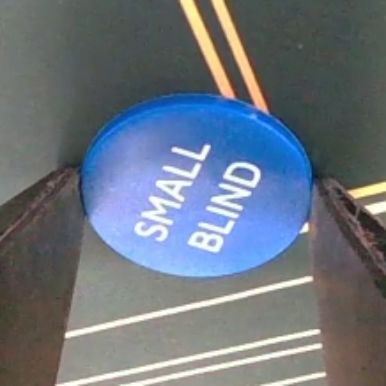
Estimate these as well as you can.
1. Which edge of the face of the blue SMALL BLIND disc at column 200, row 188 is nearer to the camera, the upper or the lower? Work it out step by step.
Normal (right, down, forward): (-0.03, 0.66, -0.75)
Result: upper
